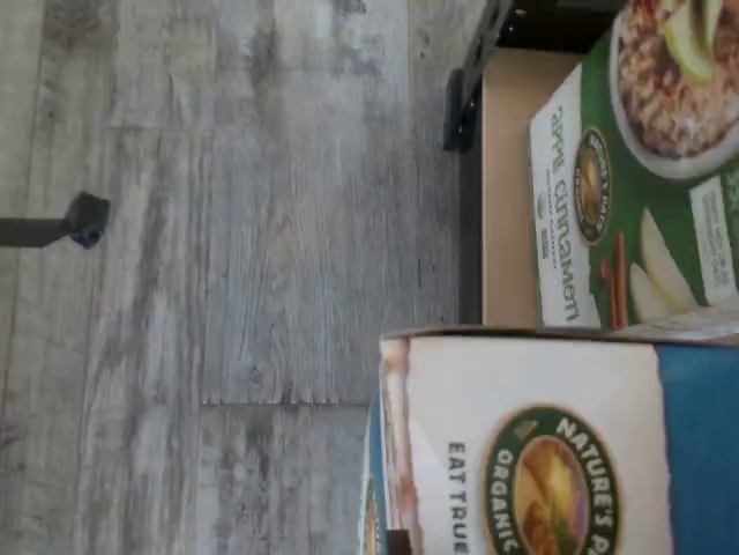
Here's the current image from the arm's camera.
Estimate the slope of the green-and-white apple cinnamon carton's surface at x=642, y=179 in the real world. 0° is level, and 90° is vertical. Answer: 87 degrees.
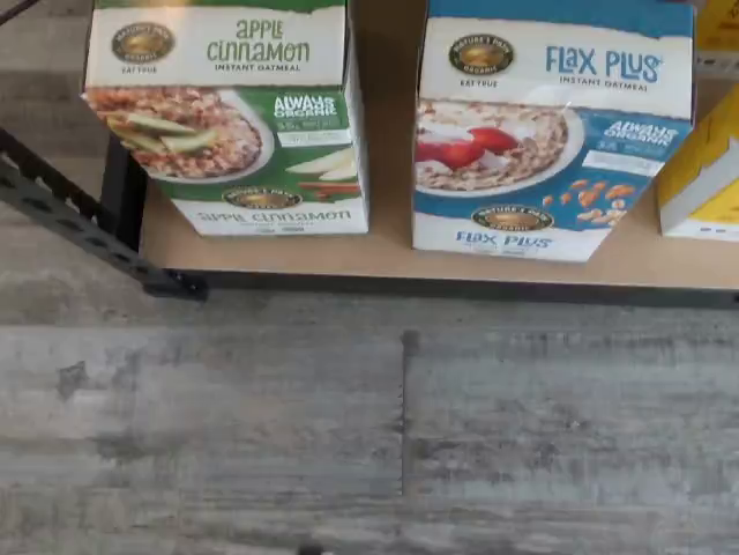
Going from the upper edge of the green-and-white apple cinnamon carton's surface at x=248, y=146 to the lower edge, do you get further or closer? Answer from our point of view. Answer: Further.
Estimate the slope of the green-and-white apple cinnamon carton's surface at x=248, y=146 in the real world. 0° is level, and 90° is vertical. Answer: 86 degrees.
